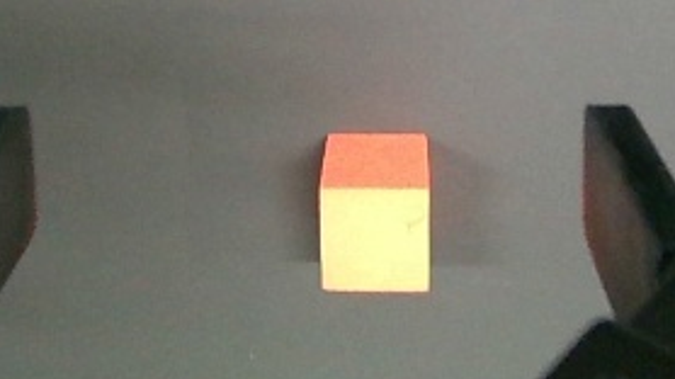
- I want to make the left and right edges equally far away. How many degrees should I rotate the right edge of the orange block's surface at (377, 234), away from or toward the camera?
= 0°
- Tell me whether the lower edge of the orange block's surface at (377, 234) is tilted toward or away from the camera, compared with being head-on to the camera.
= away from the camera
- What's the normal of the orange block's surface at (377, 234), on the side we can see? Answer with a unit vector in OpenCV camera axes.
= (-0.04, 0.47, -0.88)
